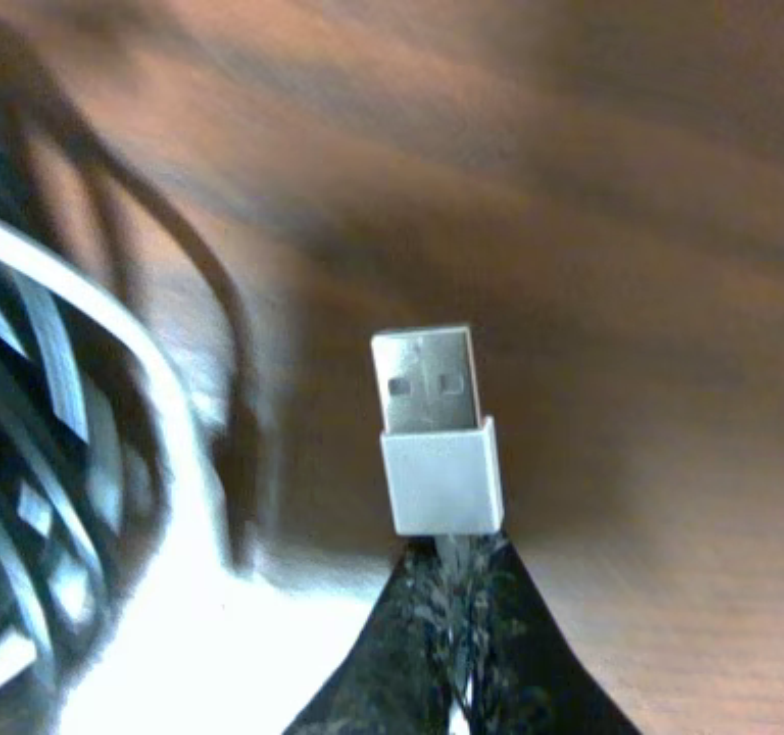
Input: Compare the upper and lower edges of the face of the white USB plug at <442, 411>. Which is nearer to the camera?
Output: upper
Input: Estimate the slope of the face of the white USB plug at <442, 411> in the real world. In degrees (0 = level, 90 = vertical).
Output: 11°
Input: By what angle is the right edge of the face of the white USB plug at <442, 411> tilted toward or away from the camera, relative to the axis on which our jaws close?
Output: 6° toward
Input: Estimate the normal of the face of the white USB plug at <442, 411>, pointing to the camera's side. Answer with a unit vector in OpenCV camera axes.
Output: x=-0.20, y=0.11, z=-0.98
